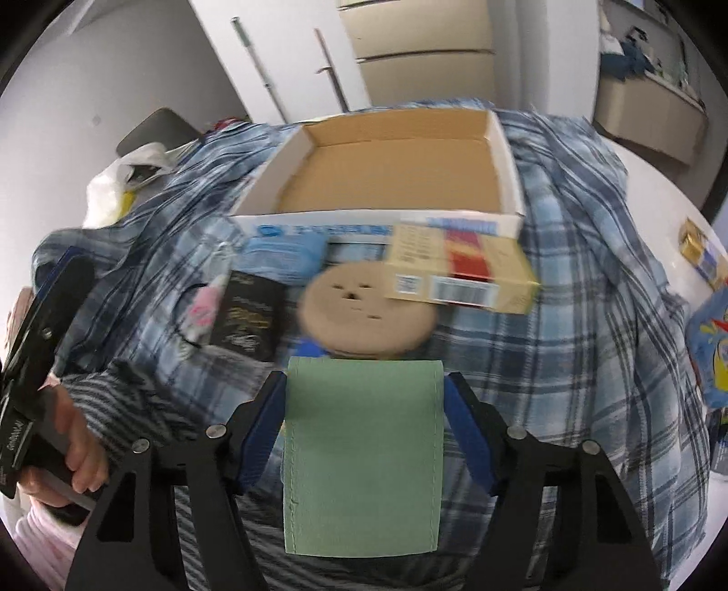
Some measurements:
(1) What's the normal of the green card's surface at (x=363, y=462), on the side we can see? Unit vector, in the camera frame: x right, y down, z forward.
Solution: (-0.05, -0.42, -0.91)
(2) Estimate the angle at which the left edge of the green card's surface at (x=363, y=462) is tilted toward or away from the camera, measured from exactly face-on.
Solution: Away by 3 degrees
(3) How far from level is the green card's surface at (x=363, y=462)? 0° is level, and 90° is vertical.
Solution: 13 degrees
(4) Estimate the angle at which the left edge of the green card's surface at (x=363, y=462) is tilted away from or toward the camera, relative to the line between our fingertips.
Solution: Away by 3 degrees
